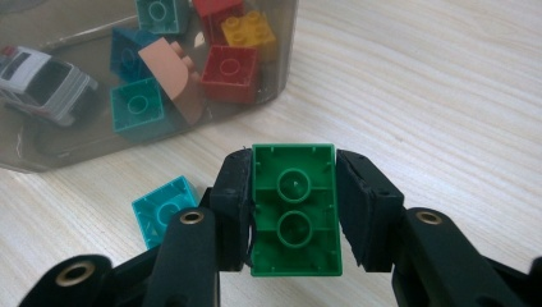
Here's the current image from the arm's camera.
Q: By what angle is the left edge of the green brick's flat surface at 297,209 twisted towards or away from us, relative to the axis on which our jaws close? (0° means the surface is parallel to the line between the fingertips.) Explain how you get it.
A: Normal (right, down, forward): [0.00, -0.27, -0.96]
Line between the fingertips: [1.00, 0.01, 0.01]
Result: away from us by 1 degree
